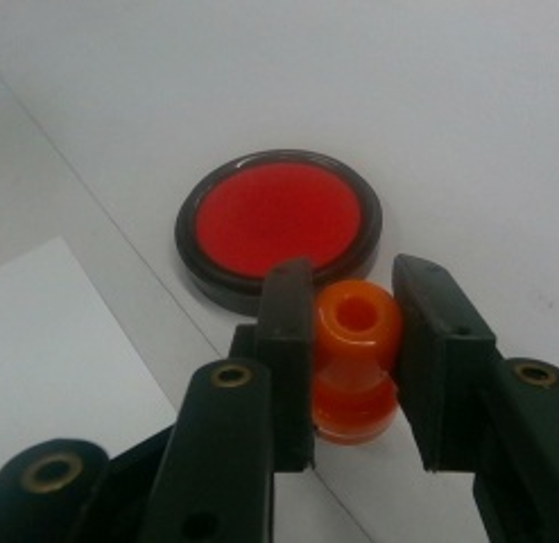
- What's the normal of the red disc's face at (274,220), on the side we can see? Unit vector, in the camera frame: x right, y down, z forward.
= (-0.10, -0.63, -0.77)
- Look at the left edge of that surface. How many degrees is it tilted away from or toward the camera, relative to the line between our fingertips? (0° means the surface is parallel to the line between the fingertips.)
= away by 4°
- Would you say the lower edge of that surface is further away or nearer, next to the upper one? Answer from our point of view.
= nearer
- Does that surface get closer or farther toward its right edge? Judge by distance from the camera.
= closer
